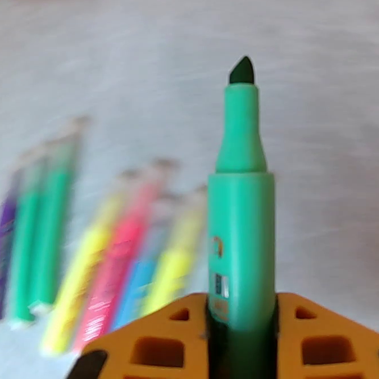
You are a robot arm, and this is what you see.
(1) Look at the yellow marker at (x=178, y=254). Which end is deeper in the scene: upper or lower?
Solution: The upper end.
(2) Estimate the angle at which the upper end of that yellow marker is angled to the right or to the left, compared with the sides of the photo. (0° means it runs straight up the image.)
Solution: To the right by 20 deg.
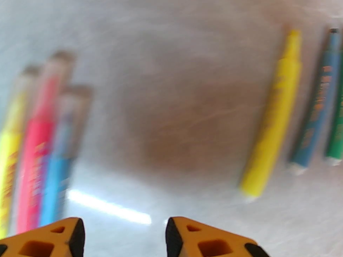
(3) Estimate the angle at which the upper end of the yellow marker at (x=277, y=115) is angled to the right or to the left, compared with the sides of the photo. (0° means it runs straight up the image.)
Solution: To the right by 16 deg.
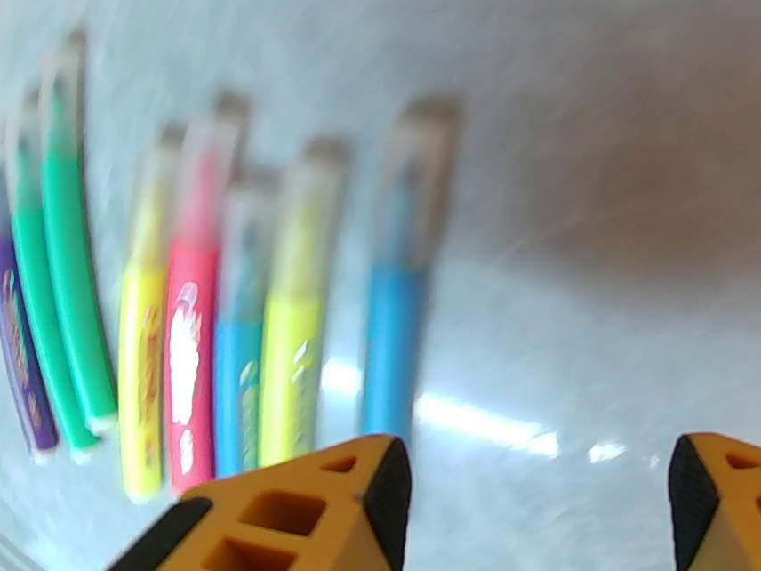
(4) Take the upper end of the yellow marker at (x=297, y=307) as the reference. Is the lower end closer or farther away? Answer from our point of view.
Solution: Farther away.
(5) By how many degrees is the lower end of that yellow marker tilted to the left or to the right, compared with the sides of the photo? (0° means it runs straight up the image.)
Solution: To the left by 5 deg.
